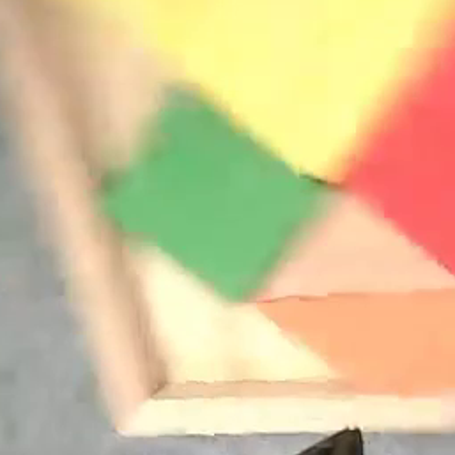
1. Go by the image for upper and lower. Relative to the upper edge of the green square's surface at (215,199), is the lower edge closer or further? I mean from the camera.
further
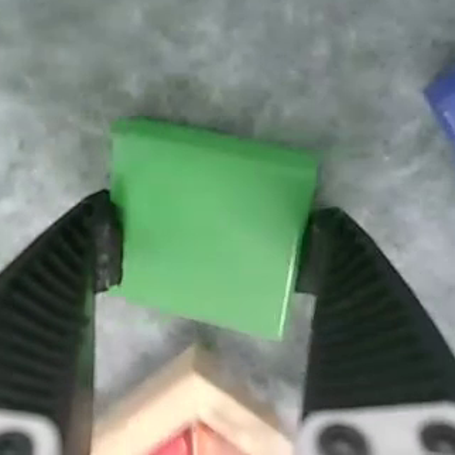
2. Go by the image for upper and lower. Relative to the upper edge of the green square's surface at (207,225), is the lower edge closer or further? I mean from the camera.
further
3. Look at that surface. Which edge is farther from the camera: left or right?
left
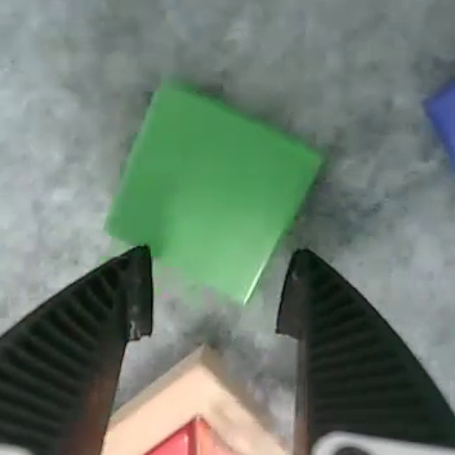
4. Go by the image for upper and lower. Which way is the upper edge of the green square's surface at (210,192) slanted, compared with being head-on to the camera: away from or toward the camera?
toward
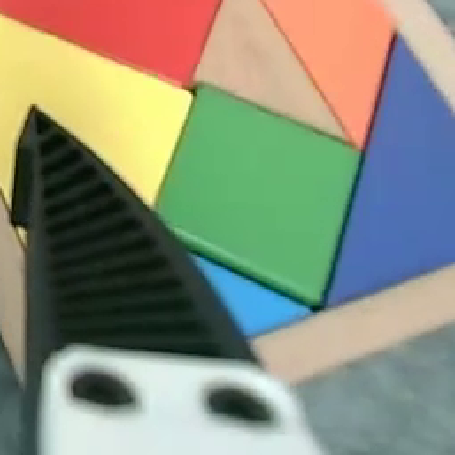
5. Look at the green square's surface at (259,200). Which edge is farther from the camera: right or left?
right
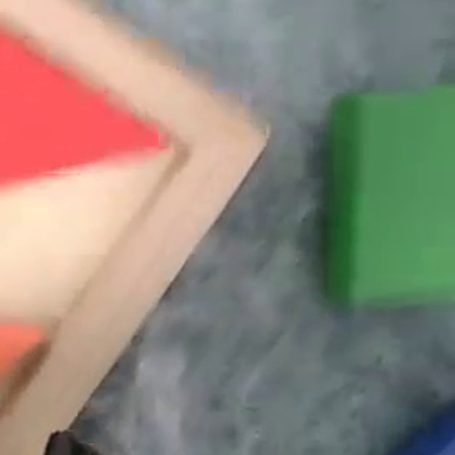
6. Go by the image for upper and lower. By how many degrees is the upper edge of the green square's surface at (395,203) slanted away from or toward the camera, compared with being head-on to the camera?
3° toward
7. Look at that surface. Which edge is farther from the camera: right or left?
right
